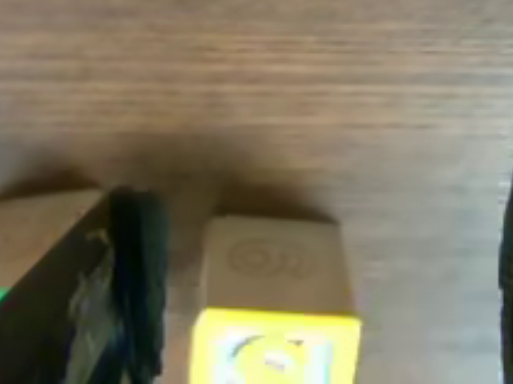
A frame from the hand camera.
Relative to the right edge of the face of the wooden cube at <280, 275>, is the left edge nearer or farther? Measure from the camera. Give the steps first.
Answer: Normal (right, down, forward): x=0.09, y=-0.83, z=-0.55
Result: nearer
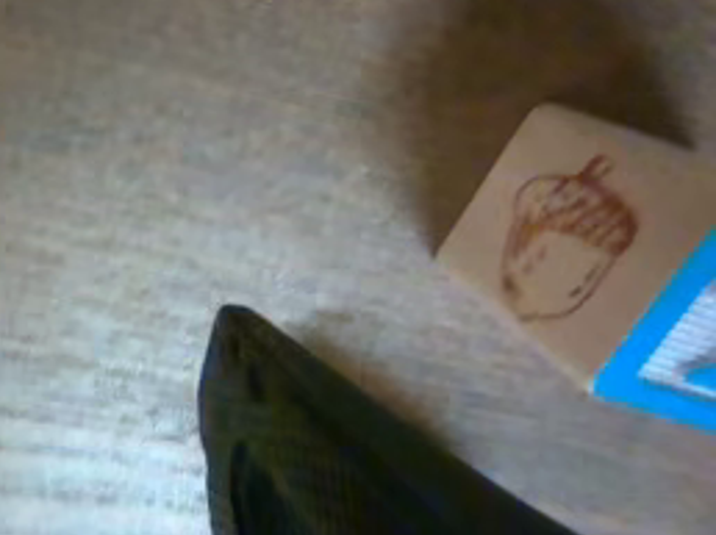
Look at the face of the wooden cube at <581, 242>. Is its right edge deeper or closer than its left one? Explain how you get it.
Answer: Normal (right, down, forward): x=-0.74, y=-0.22, z=-0.64
Result: closer
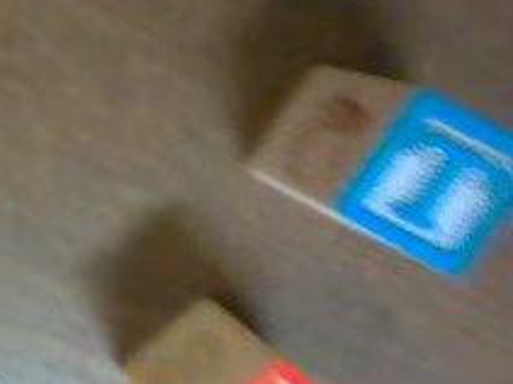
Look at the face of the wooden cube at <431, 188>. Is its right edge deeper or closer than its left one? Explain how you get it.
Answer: Normal (right, down, forward): x=0.49, y=0.29, z=-0.82
Result: deeper
